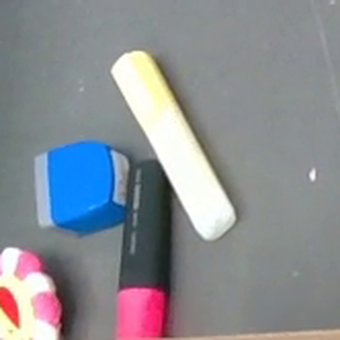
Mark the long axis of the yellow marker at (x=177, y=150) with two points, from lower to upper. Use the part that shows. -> (x=223, y=236) and (x=125, y=54)
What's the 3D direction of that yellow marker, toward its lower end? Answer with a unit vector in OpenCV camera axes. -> x=0.31, y=0.71, z=-0.63
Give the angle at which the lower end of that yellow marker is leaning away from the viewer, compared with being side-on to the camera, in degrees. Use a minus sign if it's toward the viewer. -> -40
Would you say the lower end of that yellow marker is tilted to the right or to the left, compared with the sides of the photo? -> to the right
